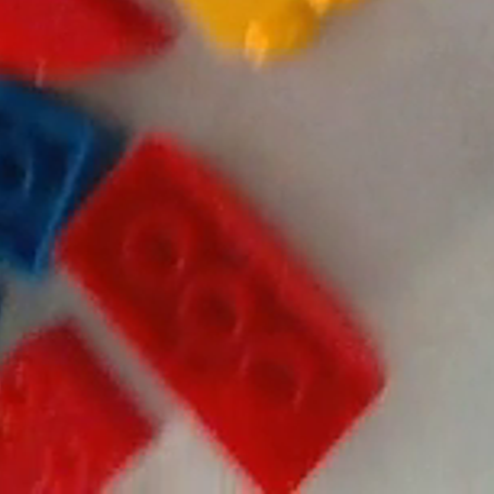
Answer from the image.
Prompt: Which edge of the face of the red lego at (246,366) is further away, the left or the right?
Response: Left.

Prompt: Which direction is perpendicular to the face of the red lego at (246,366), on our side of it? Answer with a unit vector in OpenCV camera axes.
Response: (-0.23, 0.04, -0.97)

